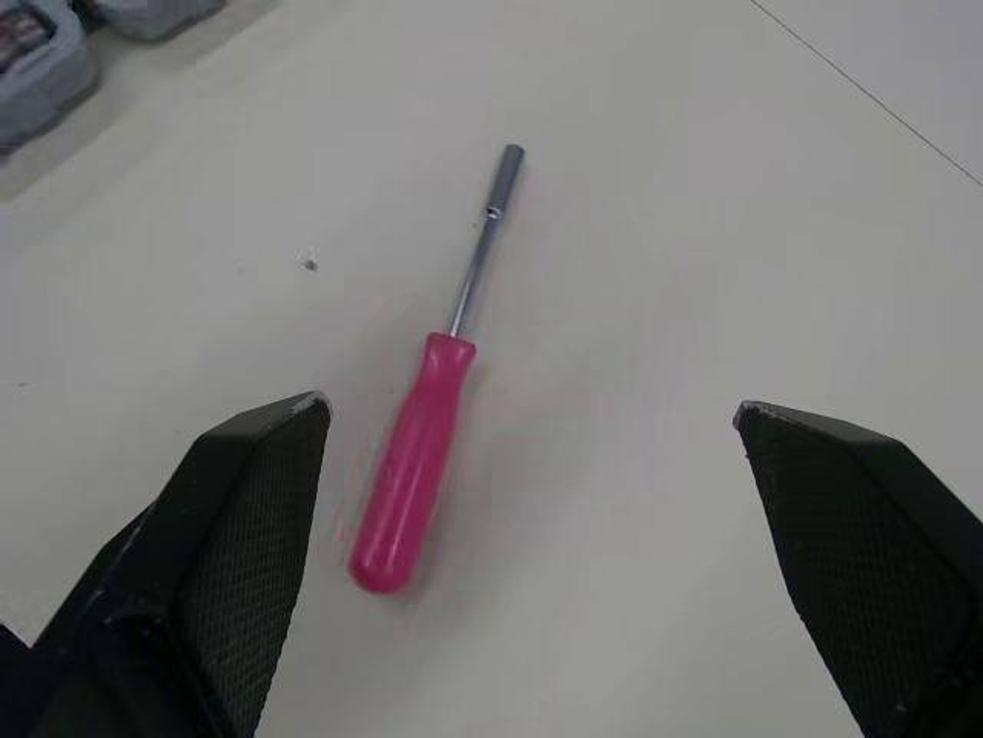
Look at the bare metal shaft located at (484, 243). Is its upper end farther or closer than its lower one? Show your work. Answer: Ends: upper (516, 145); lower (454, 336)
Axis, lower to upper (right, down, forward): (0.28, -0.93, 0.26)
Result: farther
